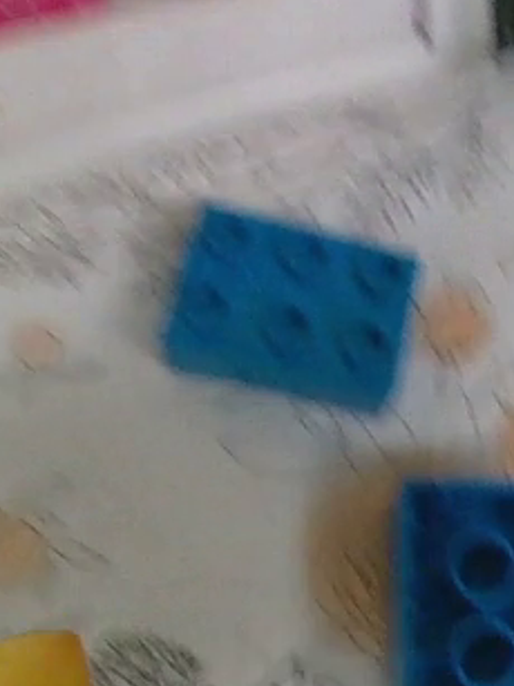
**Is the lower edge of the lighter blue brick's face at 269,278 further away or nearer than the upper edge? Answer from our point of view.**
nearer

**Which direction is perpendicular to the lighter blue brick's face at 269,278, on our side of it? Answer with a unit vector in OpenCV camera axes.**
x=0.02, y=-0.33, z=-0.94

